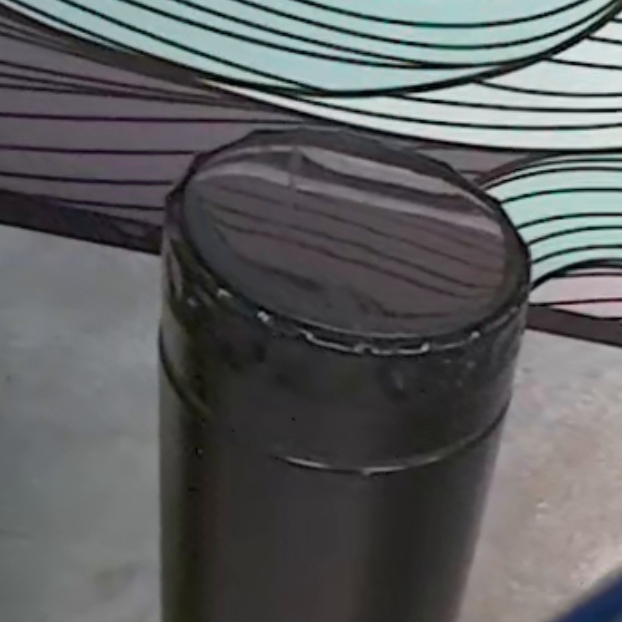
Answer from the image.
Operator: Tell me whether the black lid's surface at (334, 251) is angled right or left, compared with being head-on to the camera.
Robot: right
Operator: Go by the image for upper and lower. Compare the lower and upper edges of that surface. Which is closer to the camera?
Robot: lower
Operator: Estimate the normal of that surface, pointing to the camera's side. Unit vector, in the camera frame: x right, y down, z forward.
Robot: [0.10, -0.72, -0.69]
